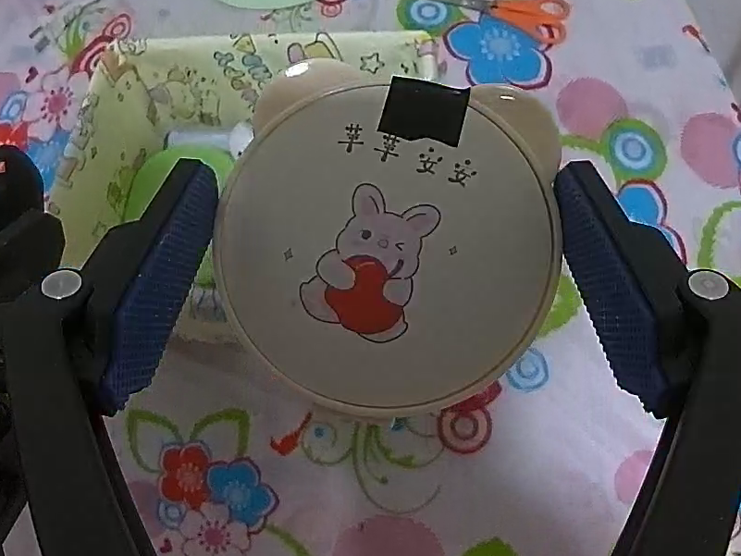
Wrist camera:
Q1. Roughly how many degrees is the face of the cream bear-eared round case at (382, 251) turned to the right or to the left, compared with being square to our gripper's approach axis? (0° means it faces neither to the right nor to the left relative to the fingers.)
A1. 7° to the left.

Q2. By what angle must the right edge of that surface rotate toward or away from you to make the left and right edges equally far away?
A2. Turn it 6° away from me.

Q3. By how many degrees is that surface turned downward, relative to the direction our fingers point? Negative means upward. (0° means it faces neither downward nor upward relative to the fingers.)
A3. -39

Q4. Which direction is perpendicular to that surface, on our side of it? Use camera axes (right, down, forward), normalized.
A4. (-0.12, 0.03, -0.99)

